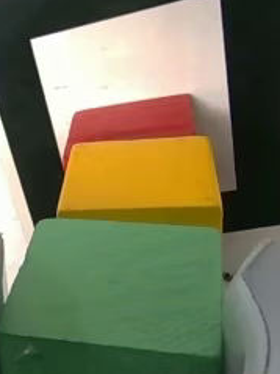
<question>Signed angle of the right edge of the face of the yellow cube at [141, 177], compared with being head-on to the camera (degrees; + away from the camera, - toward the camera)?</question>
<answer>-5</answer>
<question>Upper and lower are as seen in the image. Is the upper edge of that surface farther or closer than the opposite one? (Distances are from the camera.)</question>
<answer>farther</answer>
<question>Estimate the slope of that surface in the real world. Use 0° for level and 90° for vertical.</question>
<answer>88°</answer>
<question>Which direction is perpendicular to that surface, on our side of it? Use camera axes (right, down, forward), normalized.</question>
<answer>x=-0.04, y=-0.86, z=-0.50</answer>
